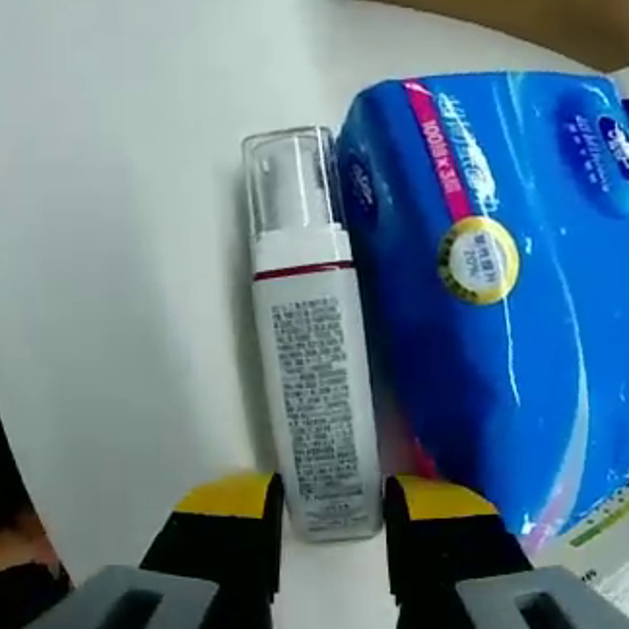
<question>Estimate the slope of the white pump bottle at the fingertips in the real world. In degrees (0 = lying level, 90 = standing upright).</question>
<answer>1°</answer>
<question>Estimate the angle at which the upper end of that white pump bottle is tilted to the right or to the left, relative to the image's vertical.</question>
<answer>8° left</answer>
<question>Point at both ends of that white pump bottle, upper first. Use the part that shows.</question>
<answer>[281, 130] and [342, 542]</answer>
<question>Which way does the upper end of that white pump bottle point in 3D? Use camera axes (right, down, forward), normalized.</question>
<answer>x=-0.15, y=-0.99, z=-0.03</answer>
